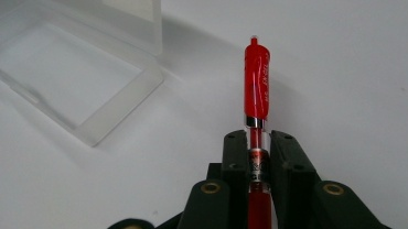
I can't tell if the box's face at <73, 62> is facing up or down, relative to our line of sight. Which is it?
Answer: Up
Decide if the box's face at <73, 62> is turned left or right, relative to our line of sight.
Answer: Left
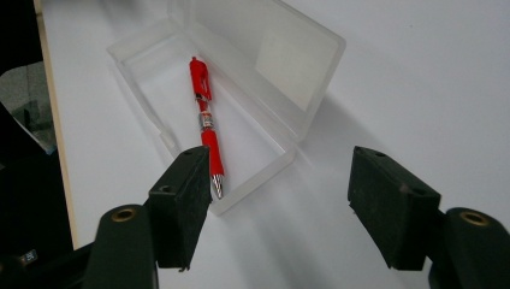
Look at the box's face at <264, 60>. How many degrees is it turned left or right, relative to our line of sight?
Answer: 51° left
